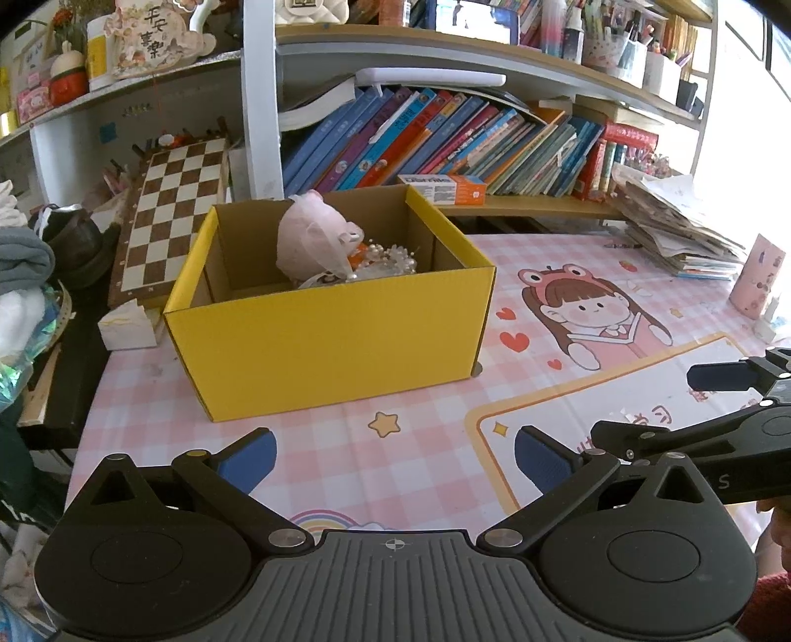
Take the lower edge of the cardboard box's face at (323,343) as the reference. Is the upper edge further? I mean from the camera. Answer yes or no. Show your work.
Normal (right, down, forward): [0.27, 0.60, -0.75]
Result: no

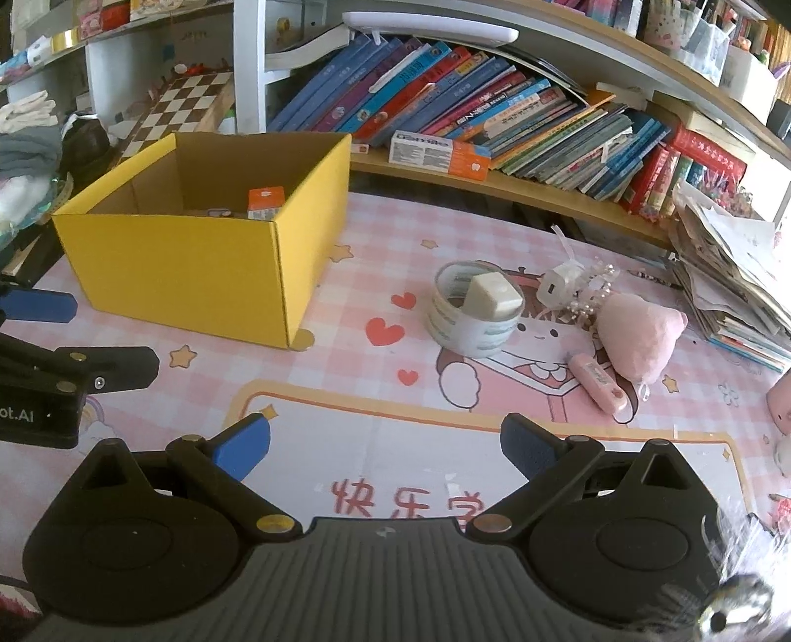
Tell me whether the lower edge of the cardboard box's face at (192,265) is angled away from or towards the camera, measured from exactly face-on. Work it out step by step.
Normal (right, down, forward): [-0.11, 0.69, -0.71]
Result: away from the camera

